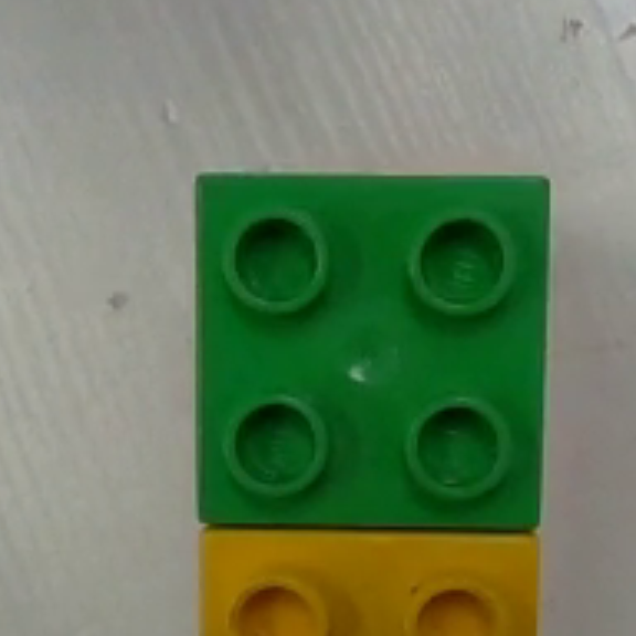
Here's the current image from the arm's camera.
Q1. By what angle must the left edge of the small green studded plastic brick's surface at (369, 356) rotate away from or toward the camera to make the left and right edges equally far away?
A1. 0 degrees.

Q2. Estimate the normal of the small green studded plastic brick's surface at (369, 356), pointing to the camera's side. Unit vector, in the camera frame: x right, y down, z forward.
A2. (-0.05, -0.02, -1.00)

